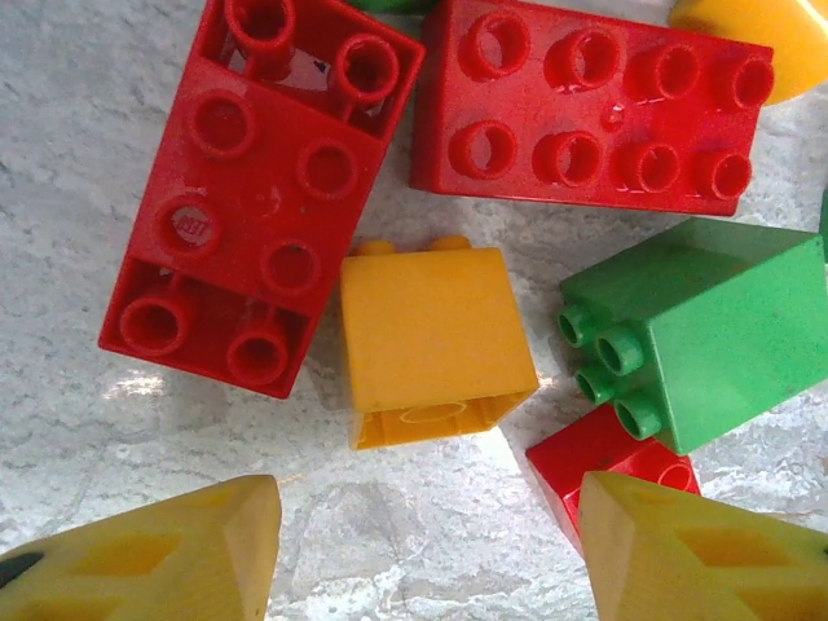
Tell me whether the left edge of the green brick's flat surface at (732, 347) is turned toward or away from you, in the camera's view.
Toward me.
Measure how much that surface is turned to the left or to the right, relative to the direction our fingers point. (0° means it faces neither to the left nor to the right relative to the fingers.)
To the right by 14°.
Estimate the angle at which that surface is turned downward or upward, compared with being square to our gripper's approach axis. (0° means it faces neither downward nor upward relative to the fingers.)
Upward by 10°.
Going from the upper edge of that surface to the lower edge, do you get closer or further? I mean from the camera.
Further.
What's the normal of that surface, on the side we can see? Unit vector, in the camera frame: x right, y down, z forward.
(0.21, 0.25, -0.94)
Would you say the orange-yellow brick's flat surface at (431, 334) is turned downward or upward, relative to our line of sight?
Upward.
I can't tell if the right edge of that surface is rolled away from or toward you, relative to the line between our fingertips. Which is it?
Away from me.
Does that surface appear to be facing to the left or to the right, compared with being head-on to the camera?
To the right.
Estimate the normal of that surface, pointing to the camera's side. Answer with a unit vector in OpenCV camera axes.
(0.14, -0.40, -0.90)
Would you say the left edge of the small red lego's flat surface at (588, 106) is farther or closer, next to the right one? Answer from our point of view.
Closer.
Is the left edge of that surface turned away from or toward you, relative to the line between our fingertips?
Toward me.
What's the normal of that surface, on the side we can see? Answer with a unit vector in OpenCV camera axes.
(0.22, 0.28, -0.93)
